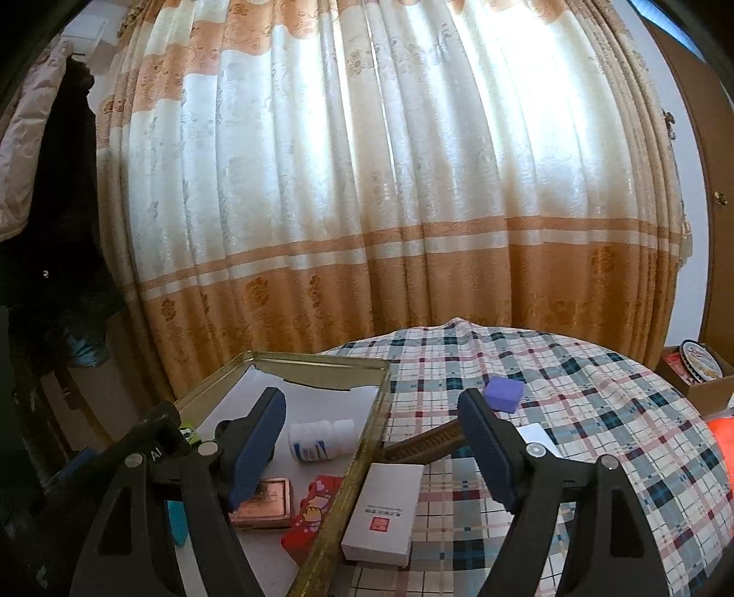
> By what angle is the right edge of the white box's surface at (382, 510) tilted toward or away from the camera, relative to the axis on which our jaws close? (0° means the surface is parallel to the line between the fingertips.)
toward the camera by 8°
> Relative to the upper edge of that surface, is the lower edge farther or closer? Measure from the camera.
closer
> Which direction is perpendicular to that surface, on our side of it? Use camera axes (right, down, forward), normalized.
(-0.13, -0.96, -0.26)
